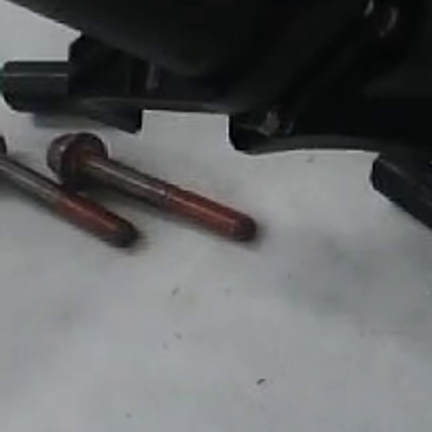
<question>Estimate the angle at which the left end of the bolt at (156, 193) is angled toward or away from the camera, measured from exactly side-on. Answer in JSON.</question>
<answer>{"direction": "away", "degrees": 39}</answer>
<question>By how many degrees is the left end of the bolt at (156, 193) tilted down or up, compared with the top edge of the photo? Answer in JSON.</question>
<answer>{"direction": "up", "degrees": 23}</answer>
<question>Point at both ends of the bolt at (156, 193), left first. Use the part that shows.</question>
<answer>(49, 147) and (255, 235)</answer>
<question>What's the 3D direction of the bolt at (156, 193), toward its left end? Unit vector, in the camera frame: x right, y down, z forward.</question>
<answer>(-0.75, -0.31, 0.59)</answer>
